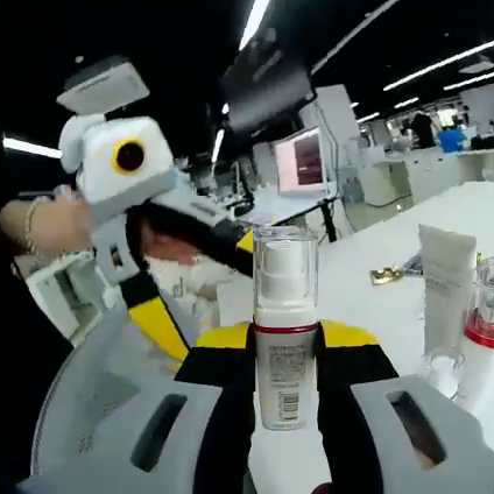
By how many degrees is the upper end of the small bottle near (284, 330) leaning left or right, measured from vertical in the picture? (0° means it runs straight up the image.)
Left by 1°.

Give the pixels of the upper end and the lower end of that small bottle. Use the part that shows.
(282, 228) and (286, 429)

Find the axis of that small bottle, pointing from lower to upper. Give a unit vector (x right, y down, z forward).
[-0.01, -1.00, -0.06]

